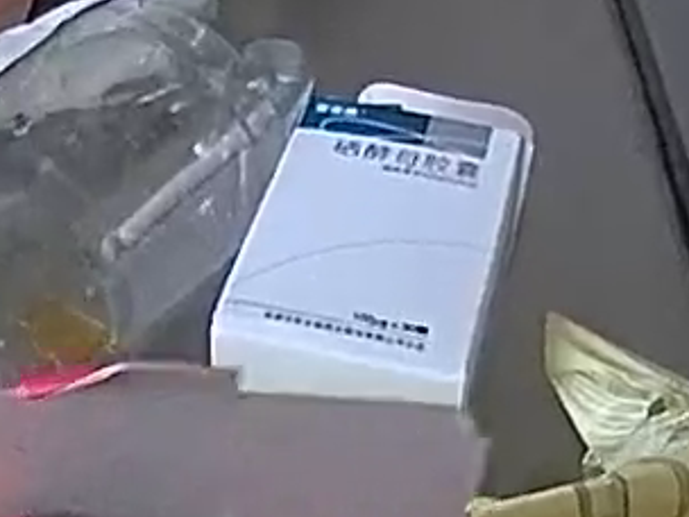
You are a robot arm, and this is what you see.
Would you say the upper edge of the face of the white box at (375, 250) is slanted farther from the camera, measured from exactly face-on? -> Yes.
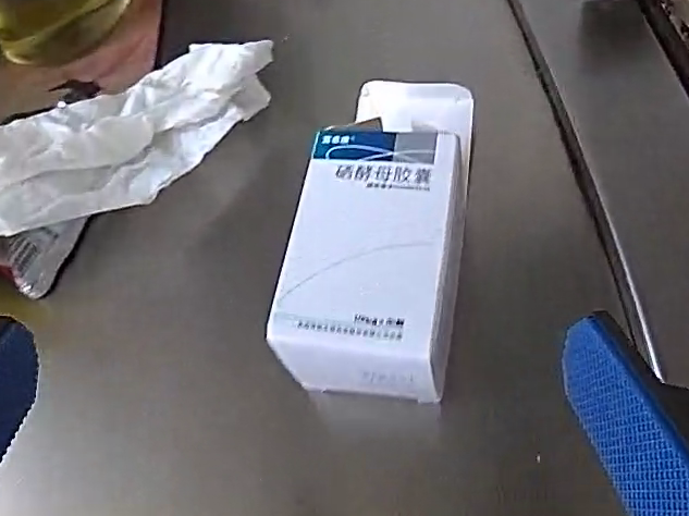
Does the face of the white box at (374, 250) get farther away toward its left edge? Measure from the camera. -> Yes.
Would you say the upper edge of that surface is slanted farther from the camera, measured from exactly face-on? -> Yes.
